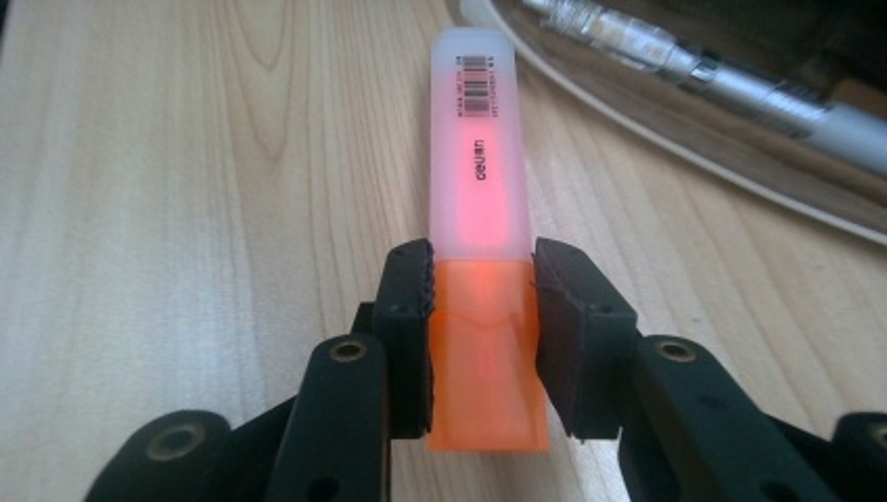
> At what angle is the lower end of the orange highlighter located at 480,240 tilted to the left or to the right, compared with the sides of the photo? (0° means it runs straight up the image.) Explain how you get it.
Ends: lower 490,451; upper 470,28
Result: Right by 3 degrees.
